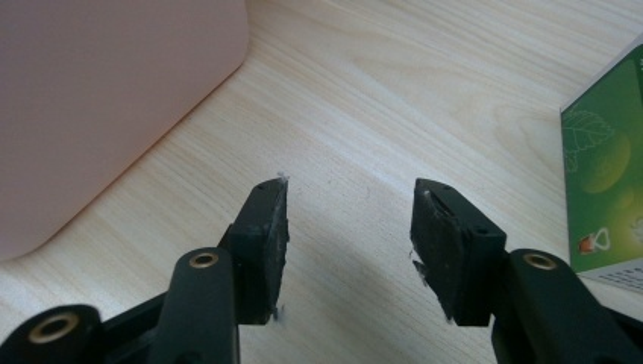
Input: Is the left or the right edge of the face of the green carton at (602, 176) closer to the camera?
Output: Right
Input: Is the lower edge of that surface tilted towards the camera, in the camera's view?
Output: Yes
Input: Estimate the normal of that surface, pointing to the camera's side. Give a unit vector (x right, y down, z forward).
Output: (-0.97, -0.25, 0.08)
